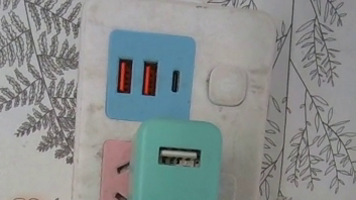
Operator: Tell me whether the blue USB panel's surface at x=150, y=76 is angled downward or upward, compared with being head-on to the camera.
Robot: up
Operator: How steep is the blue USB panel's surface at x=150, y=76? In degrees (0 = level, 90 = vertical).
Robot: 0°
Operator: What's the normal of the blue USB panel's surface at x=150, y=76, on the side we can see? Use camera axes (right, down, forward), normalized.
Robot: [0.11, -0.19, -0.98]
